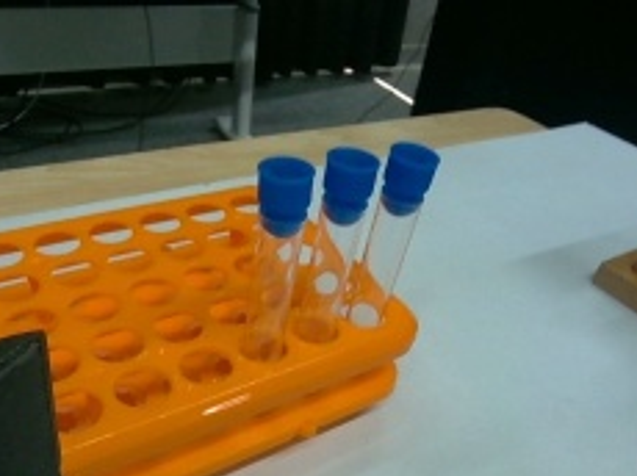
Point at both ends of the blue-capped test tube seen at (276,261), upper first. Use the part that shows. (292,157) and (261,361)
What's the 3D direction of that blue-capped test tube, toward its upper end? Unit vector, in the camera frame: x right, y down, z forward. (0.17, -0.79, -0.59)
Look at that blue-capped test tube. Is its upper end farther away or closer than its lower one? closer
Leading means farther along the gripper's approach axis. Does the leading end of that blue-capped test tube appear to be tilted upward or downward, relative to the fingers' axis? down
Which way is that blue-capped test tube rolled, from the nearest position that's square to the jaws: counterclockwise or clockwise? CW
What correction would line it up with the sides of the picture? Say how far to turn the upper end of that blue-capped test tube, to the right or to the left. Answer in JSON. {"turn": "left", "degrees": 9}
